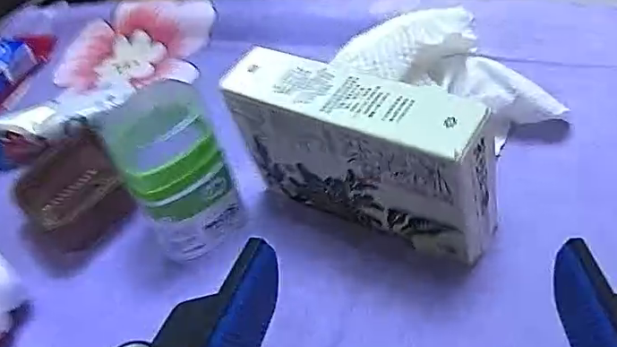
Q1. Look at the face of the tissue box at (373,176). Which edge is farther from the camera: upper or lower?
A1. Lower.

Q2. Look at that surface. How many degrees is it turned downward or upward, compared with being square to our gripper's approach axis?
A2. Down by 32 deg.

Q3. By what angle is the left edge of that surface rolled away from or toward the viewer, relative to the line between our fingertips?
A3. Away by 27 deg.

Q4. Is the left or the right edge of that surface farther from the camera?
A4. Left.

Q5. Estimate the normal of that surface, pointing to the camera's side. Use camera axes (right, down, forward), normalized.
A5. x=-0.56, y=0.70, z=-0.44

